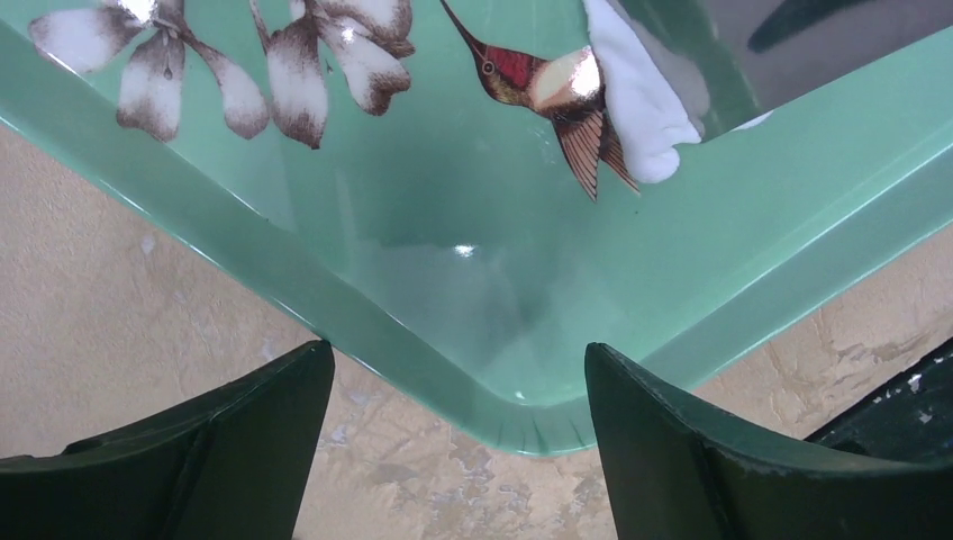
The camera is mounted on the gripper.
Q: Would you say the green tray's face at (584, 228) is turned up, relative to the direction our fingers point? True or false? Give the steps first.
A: Normal (right, down, forward): [0.12, 0.52, -0.85]
Fingers: [0.01, -0.74, 0.67]
Result: true
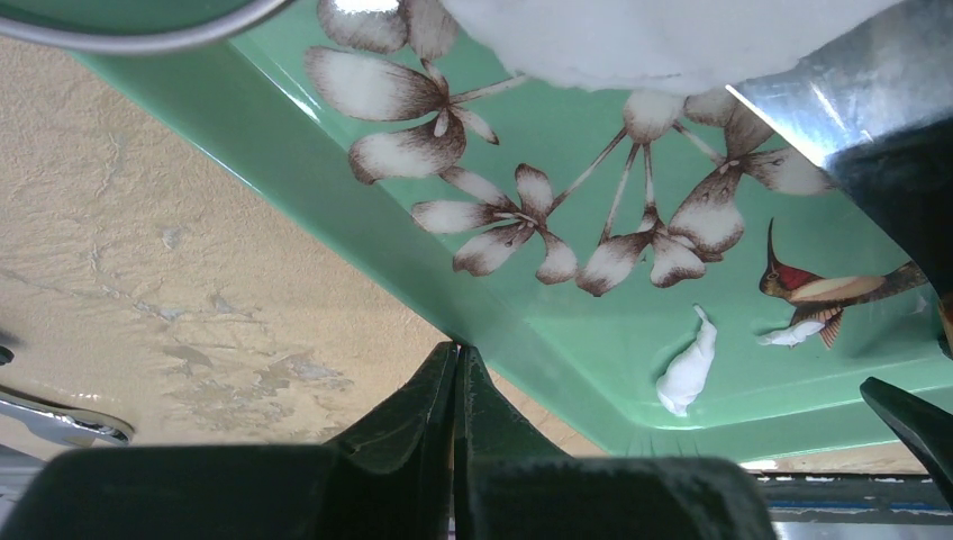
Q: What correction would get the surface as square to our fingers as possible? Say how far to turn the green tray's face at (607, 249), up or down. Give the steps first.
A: Normal (right, down, forward): [-0.04, 0.79, -0.61]
Fingers: [0.01, -0.74, 0.67]
Result: turn it up by 5°
